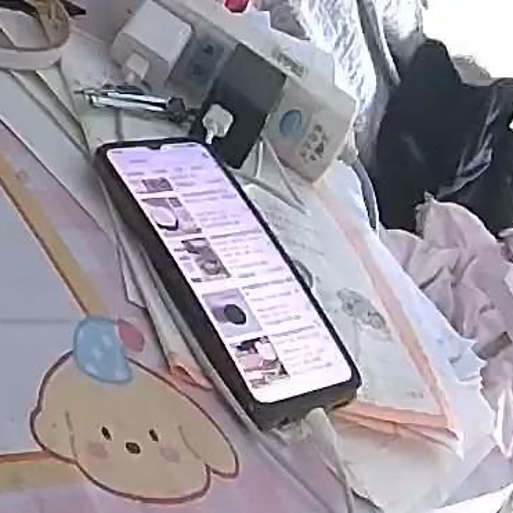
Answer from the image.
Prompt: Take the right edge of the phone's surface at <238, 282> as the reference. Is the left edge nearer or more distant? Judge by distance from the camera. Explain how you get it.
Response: Normal (right, down, forward): [0.46, -0.69, -0.56]
Result: nearer

